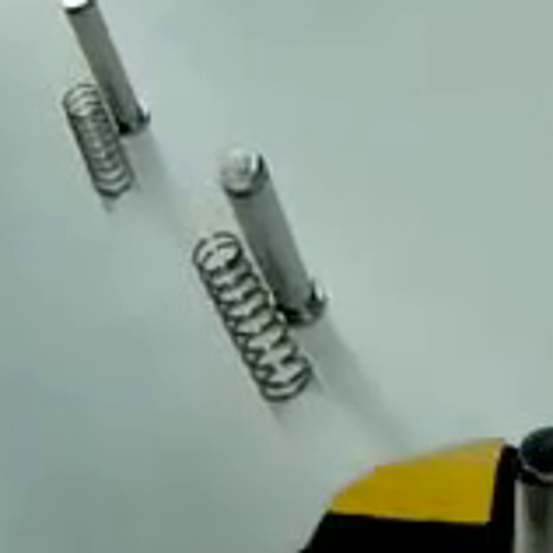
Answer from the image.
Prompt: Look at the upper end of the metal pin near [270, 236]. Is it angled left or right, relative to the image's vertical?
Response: left

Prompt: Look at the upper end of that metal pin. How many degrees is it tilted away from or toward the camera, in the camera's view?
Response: 51° toward

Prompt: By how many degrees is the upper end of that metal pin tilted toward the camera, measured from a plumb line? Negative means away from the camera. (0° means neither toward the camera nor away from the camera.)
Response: -1

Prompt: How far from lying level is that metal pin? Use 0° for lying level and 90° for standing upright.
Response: 89°

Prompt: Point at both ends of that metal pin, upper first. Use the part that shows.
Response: [233, 150] and [310, 321]

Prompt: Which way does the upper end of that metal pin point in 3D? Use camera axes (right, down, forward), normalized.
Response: [-0.27, -0.55, -0.79]

